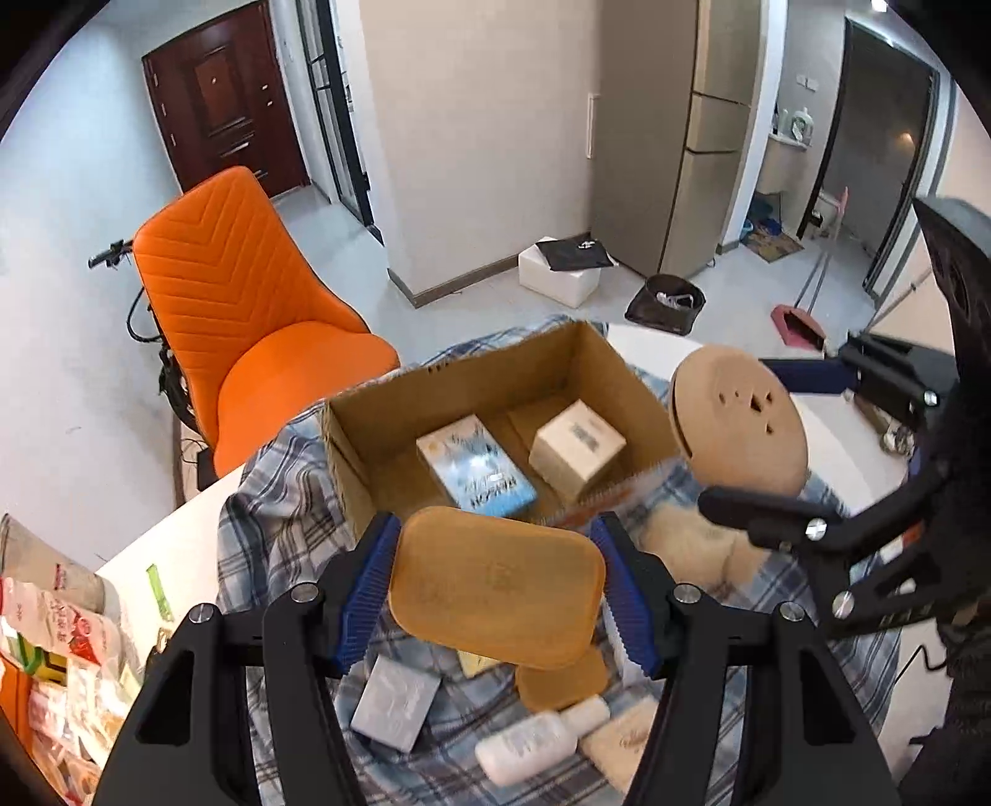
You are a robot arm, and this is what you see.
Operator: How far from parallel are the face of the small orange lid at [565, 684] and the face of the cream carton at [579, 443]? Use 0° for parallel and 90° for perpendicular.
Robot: 3°
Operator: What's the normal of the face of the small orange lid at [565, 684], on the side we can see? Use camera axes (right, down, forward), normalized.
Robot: (0.03, -0.55, -0.84)
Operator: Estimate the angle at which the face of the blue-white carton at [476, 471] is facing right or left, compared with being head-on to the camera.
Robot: right by 5°
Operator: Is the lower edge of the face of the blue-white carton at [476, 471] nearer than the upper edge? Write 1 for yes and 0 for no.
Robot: 1
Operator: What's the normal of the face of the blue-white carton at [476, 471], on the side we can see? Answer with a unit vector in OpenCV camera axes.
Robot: (0.11, -0.64, -0.76)
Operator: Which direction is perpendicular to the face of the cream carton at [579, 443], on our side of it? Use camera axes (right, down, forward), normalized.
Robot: (0.05, -0.59, -0.81)
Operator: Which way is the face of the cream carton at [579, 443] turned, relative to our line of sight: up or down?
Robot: up
